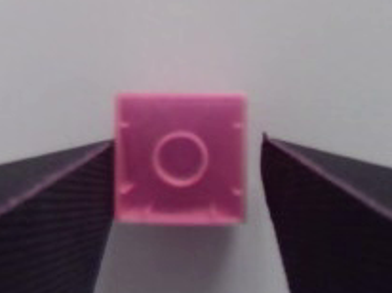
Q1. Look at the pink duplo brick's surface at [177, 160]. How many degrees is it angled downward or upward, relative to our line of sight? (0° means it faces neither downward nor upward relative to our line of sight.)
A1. 7 degrees downward

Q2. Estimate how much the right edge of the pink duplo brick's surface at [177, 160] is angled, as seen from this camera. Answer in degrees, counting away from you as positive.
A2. -2

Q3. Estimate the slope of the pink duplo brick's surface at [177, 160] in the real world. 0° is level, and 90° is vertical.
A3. 3 degrees

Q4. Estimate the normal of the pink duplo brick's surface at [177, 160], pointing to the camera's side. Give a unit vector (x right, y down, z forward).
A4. x=0.00, y=0.08, z=-1.00

